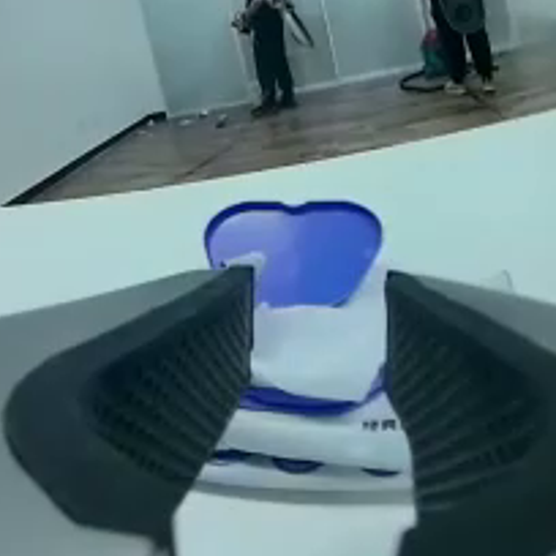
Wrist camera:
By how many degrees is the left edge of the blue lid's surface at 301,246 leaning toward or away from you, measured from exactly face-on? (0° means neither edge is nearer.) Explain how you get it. Normal (right, down, forward): (-0.13, -0.53, -0.83)
Result: Away from me by 7°
